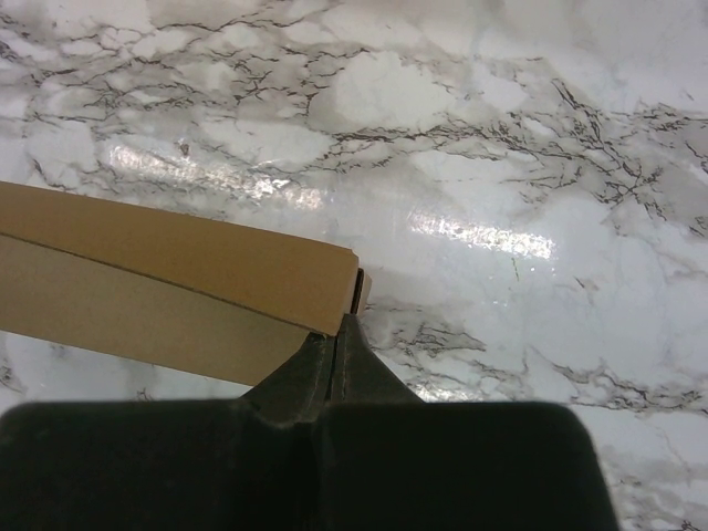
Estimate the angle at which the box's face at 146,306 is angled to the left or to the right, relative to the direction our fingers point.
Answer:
left by 8 degrees
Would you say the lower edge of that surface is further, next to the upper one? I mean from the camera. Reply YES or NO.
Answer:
YES
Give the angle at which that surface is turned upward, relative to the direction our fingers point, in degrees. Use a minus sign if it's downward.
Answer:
40
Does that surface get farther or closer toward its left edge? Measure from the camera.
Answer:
farther
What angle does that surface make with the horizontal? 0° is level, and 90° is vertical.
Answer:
8 degrees
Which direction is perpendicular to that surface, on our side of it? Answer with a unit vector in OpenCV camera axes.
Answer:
(-0.11, 0.16, -0.98)
